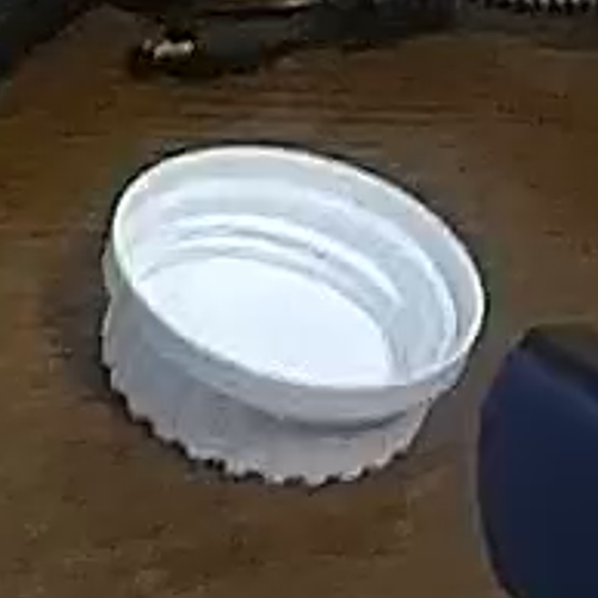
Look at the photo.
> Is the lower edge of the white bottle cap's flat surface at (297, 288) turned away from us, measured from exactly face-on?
No.
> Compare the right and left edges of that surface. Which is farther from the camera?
The right edge.
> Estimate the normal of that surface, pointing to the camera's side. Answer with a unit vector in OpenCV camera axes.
x=0.28, y=-0.70, z=-0.66
